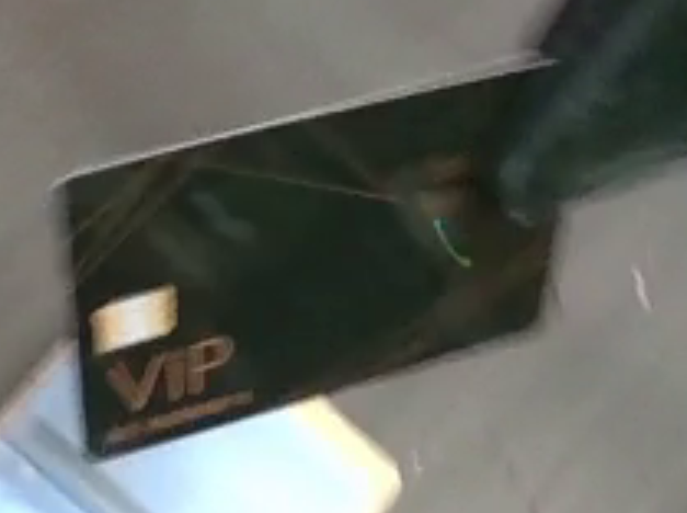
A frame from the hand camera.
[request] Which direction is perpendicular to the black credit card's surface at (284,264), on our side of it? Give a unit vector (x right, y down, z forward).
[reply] [0.44, 0.42, -0.80]
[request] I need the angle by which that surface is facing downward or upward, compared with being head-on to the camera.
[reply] 27 degrees downward
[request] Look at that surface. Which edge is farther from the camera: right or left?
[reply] the right edge
